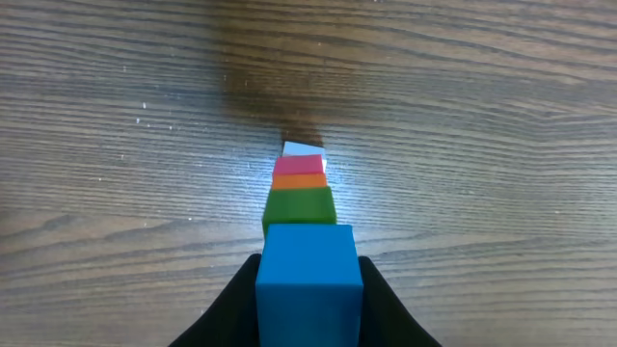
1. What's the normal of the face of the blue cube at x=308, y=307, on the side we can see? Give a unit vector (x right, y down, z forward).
x=-0.02, y=0.25, z=-0.97
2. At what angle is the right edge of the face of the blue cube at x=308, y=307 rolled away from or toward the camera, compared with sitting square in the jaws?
Toward by 1°.
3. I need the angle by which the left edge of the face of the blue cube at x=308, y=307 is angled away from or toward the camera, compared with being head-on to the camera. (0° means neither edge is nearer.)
Away by 2°.
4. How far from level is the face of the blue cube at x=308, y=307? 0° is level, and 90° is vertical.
5°.
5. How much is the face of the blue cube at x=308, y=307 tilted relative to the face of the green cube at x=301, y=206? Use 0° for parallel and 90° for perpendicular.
76°.
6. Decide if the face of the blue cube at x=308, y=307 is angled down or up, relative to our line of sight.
Down.
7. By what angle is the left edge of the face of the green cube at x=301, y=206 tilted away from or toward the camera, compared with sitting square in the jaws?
Away by 4°.
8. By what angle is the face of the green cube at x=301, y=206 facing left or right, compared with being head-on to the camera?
Left by 6°.
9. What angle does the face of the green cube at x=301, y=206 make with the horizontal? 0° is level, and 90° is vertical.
80°.
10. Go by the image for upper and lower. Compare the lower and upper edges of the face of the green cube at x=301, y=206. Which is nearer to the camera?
Lower.
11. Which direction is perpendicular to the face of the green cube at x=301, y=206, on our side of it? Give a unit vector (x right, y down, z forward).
x=-0.04, y=-0.88, z=-0.48
